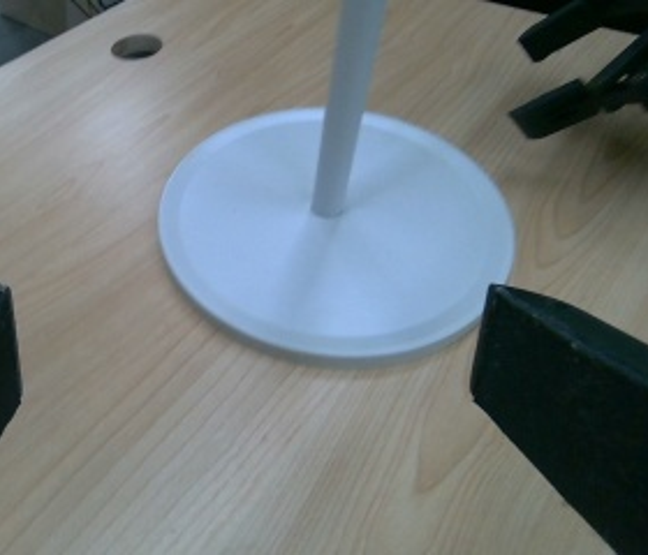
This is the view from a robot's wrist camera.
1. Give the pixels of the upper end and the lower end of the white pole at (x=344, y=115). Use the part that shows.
(x=367, y=0) and (x=324, y=216)
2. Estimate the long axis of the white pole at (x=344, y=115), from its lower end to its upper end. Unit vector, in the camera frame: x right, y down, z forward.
[0.14, -0.63, -0.76]
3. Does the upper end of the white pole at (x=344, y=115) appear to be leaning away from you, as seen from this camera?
no
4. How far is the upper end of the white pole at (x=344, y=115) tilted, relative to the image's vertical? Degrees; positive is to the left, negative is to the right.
-11
